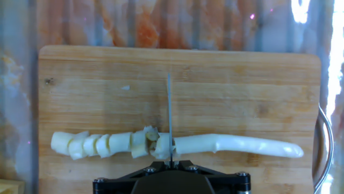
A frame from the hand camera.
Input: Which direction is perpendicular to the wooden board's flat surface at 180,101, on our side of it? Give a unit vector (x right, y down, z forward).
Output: (0.03, 0.03, -1.00)
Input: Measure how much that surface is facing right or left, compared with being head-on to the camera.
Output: 4 degrees right
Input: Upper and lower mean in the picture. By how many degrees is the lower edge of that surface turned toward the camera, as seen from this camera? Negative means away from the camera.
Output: -3
